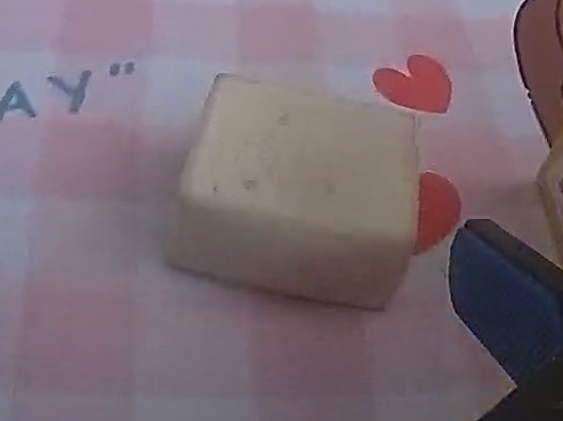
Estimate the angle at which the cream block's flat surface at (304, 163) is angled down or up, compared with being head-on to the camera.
36° up

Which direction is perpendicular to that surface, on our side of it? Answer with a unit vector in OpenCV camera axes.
(0.16, -0.53, -0.83)

